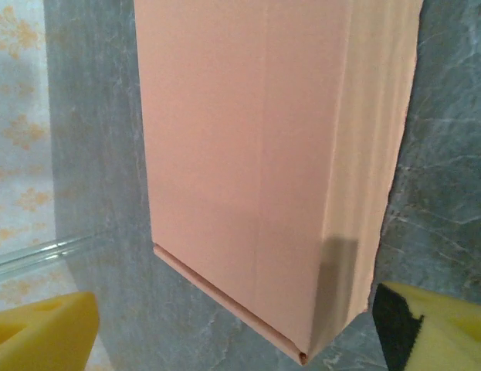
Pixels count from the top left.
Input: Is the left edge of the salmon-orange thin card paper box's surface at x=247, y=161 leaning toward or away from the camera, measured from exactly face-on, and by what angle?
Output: 44 degrees away from the camera
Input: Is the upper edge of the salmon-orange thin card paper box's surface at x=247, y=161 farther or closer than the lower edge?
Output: Closer
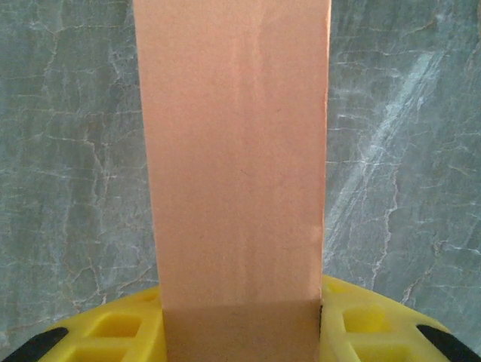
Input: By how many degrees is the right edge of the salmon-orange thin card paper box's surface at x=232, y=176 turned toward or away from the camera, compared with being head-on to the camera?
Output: 0 degrees
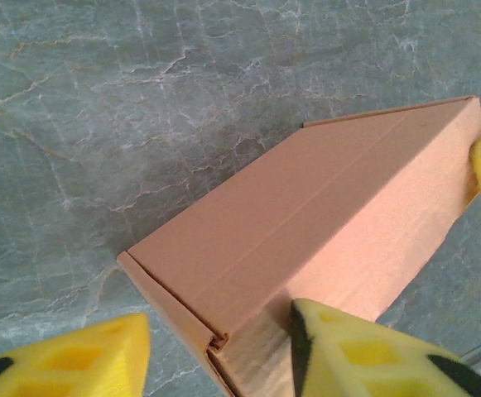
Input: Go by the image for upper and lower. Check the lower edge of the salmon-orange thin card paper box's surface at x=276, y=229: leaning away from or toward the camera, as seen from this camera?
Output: Toward the camera
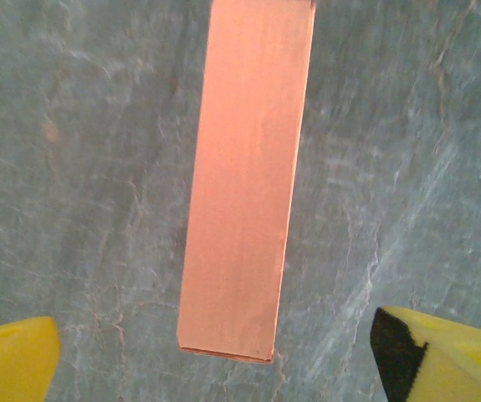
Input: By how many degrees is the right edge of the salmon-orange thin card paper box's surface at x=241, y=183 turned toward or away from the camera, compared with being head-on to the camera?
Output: 1 degree toward the camera
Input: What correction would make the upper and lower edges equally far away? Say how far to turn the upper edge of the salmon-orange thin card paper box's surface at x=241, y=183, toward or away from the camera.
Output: Turn it 3 degrees toward the camera
